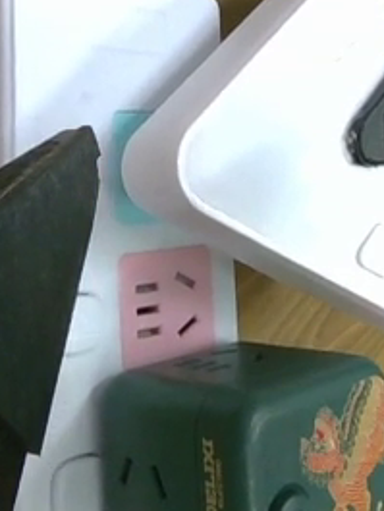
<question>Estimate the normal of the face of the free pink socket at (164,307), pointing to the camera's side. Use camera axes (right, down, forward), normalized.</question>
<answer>[0.65, 0.00, -0.76]</answer>
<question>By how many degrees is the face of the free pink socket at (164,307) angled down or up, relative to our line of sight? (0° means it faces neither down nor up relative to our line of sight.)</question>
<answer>Down by 4°</answer>
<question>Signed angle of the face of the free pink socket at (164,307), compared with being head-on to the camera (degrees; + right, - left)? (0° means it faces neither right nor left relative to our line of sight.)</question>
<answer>39</answer>
